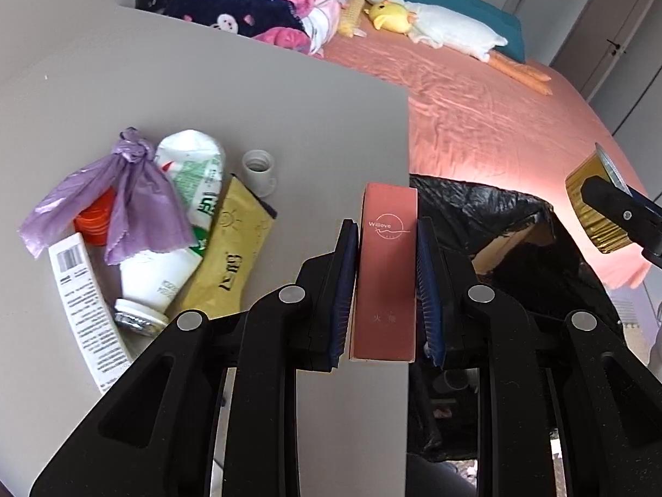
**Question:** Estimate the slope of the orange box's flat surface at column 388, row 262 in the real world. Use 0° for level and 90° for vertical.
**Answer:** 13 deg

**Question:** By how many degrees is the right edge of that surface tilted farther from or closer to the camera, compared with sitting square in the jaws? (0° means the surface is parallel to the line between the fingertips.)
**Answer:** 9 deg farther

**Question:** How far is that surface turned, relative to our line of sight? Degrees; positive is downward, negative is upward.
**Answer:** -22

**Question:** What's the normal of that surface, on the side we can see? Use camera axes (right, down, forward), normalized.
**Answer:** [0.03, -0.40, -0.92]

